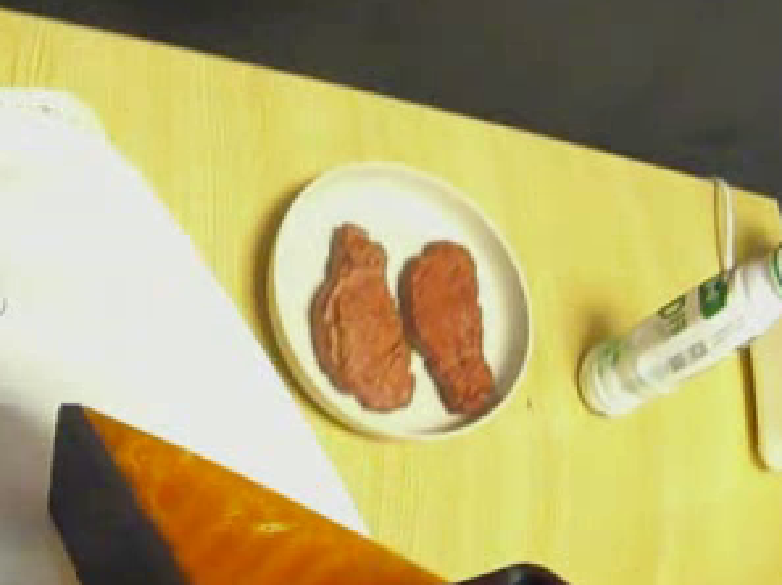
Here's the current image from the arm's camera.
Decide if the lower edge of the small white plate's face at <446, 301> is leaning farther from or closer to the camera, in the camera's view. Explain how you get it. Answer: Normal (right, down, forward): (0.53, -0.42, -0.74)
Result: Closer
